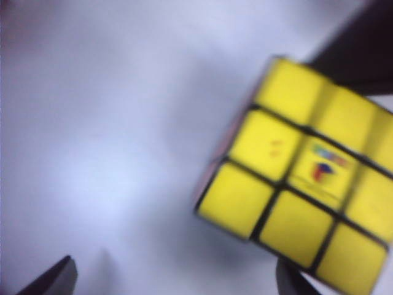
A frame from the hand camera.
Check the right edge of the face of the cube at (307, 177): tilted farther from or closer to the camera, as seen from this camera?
farther from the camera
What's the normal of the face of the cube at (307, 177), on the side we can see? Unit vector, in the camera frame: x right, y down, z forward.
(0.08, -0.21, -0.97)
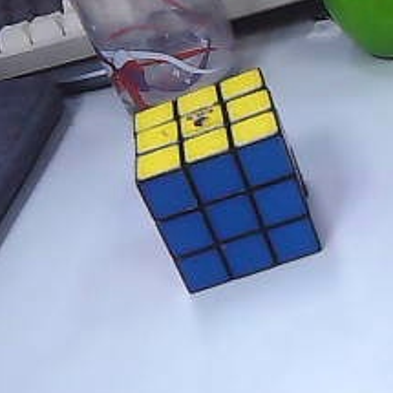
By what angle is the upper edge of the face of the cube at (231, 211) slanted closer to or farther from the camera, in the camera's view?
closer to the camera by 33 degrees
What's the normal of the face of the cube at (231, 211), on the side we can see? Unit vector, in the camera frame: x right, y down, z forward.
(0.07, 0.53, -0.85)
